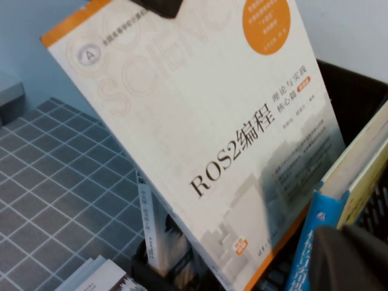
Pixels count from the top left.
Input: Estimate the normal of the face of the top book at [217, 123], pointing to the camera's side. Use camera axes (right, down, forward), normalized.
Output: x=0.64, y=0.07, z=-0.77
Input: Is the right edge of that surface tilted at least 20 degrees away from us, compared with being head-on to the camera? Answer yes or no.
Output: yes
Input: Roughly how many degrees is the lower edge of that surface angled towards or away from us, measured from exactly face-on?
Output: away from us by 2 degrees
